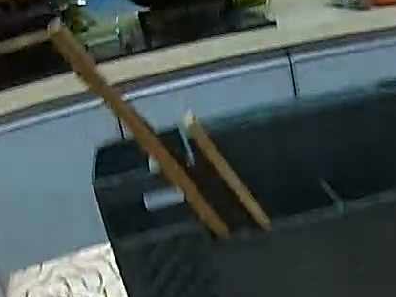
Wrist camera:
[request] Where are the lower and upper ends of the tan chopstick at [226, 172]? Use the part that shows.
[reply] [269, 229] and [183, 115]
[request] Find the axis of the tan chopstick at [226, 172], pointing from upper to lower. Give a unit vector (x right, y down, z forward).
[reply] (0.51, 0.66, 0.56)
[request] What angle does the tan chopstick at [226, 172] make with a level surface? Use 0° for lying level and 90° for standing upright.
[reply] 62°
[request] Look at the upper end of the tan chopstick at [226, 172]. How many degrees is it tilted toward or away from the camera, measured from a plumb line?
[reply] 20° toward
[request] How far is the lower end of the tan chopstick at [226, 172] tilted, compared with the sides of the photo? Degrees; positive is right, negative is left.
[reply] 37
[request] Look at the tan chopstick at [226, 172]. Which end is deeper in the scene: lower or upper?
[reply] lower
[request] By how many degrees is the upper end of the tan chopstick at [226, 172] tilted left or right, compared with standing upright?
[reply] 21° left
